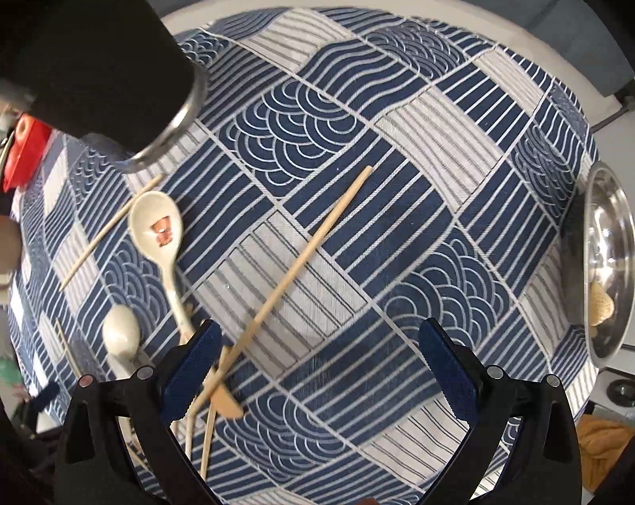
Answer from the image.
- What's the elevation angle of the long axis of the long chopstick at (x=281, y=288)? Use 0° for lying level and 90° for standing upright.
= 0°
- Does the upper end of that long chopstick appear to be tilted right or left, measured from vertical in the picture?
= Right
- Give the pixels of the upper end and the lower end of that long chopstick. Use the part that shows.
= (x=370, y=166) and (x=195, y=409)
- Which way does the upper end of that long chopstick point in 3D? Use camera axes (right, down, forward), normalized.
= [0.59, -0.81, 0.01]
